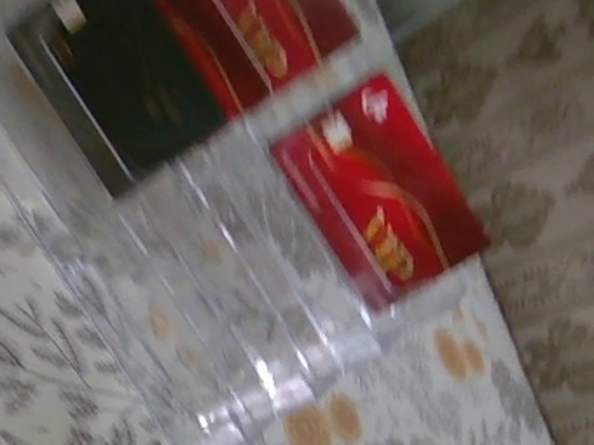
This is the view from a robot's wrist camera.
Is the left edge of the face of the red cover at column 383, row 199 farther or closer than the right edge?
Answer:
Closer
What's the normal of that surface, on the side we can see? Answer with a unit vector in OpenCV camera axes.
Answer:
x=0.15, y=0.02, z=-0.99
